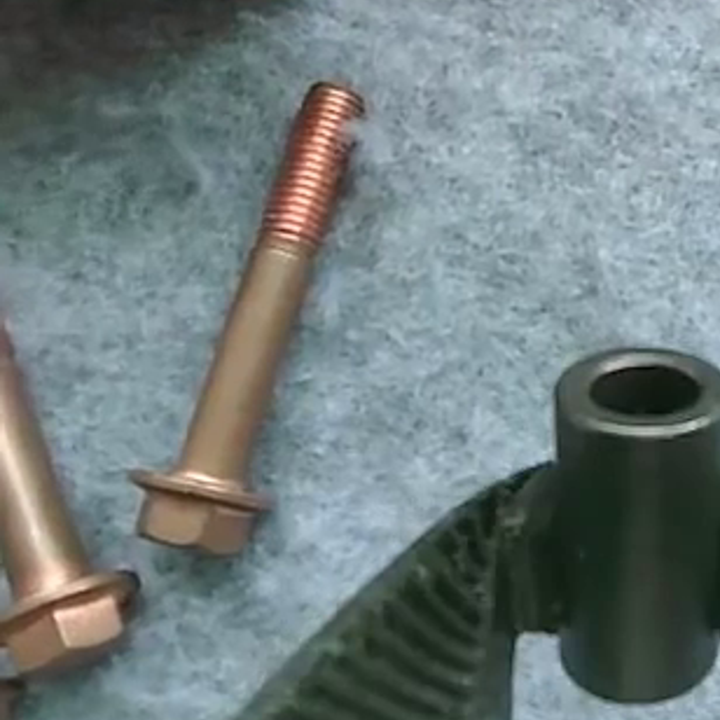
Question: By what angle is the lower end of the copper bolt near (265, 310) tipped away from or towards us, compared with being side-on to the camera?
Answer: 10 deg towards us

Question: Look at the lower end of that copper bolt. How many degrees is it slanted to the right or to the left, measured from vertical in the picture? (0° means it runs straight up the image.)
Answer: 19 deg to the left

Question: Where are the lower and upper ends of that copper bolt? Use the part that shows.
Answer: (184, 548) and (341, 87)

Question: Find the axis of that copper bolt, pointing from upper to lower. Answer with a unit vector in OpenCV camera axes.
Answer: [-0.27, 0.95, -0.15]

